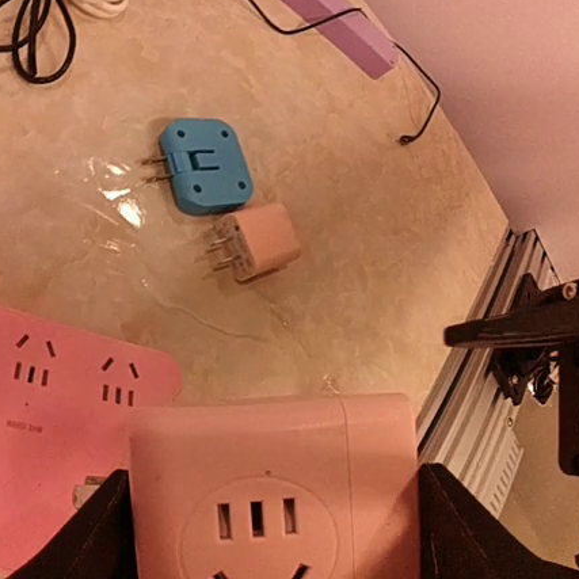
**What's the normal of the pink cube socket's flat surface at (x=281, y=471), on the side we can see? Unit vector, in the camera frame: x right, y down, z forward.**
x=0.19, y=-0.18, z=-0.96

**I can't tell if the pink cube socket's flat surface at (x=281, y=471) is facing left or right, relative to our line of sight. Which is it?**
Right.

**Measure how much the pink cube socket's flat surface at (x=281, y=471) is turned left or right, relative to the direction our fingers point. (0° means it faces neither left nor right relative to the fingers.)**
Right by 13 degrees.

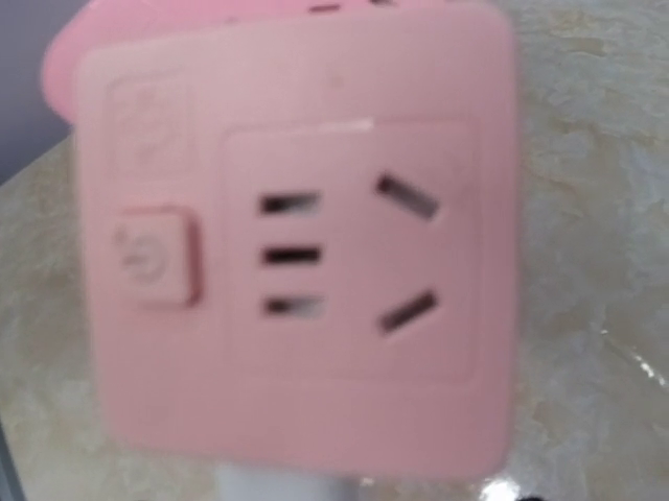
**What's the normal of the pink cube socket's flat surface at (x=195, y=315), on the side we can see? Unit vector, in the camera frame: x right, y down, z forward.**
x=-0.18, y=0.06, z=-0.98

